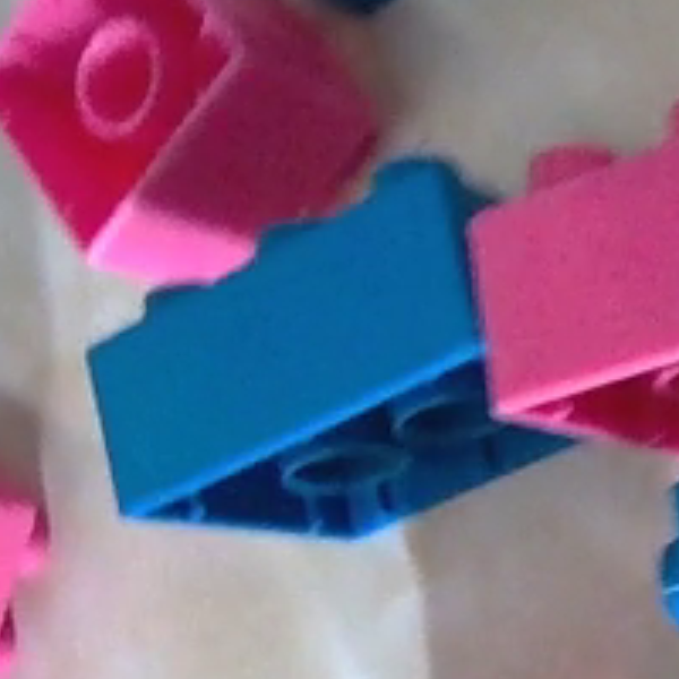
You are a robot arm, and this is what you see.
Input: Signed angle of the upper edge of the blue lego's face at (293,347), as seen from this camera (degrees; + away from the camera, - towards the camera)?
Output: 13
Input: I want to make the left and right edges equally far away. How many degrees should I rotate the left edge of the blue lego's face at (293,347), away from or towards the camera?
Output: Turn it 47° towards the camera
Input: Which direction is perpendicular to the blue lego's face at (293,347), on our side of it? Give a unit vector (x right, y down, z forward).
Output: [-0.70, -0.16, -0.70]
